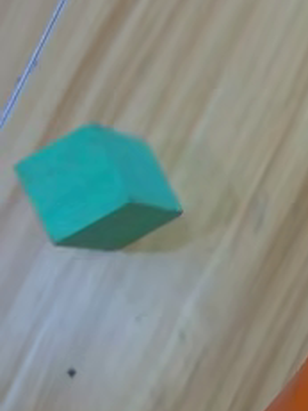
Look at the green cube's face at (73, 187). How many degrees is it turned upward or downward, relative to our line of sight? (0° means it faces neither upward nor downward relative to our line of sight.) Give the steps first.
Normal (right, down, forward): (-0.55, -0.13, -0.83)
Result: Up by 11°
